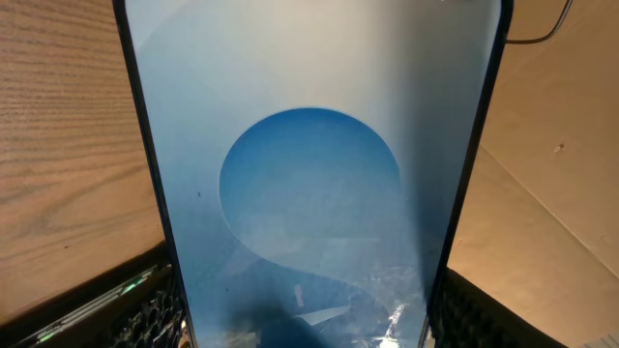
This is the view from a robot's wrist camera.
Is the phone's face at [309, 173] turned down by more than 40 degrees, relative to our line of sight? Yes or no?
No
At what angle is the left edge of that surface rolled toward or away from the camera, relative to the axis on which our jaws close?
Toward by 2 degrees
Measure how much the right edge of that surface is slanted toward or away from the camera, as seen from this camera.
Away by 1 degree
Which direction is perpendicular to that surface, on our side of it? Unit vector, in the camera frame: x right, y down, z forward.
[0.02, 0.38, -0.92]
